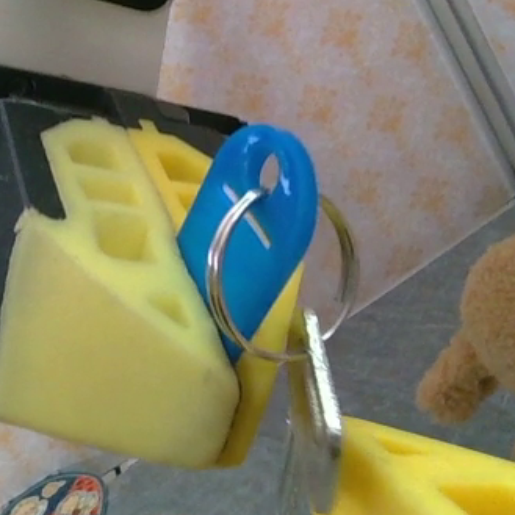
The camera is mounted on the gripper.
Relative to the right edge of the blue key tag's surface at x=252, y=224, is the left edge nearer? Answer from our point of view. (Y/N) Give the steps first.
Normal (right, down, forward): x=-0.76, y=-0.08, z=-0.65
Result: N
